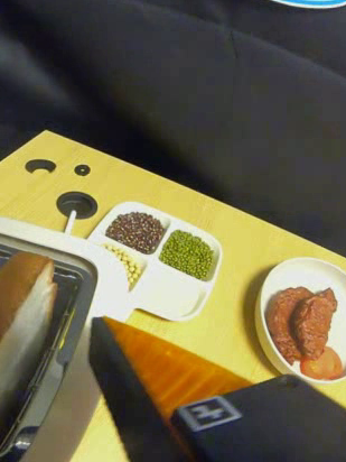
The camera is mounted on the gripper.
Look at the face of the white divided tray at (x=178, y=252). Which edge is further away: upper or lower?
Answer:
the upper edge
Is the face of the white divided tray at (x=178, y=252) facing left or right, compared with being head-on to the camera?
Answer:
right
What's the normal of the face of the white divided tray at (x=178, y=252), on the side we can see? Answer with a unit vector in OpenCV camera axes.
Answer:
x=0.33, y=-0.67, z=-0.66
